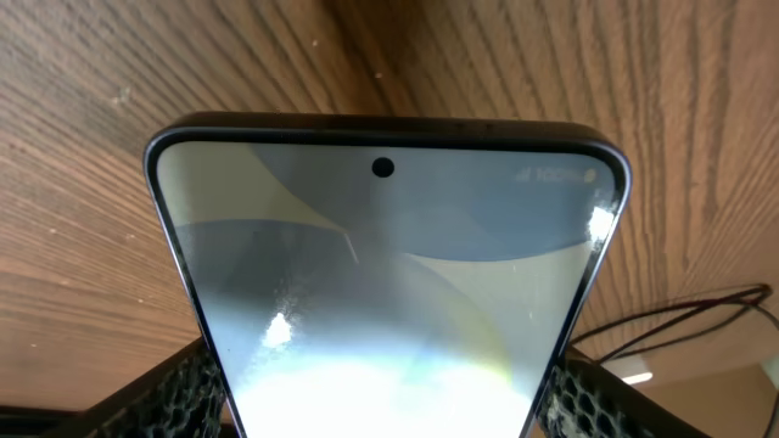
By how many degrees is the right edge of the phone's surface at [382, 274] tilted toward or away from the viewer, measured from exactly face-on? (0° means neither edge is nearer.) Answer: toward the viewer by 5°
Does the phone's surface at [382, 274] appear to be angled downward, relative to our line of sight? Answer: yes
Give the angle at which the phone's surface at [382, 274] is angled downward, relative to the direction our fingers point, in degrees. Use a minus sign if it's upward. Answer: 6
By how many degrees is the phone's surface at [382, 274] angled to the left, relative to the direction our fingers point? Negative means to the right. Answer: 3
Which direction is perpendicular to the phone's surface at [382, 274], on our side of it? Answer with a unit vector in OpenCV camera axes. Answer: (-0.06, 0.52, -0.85)
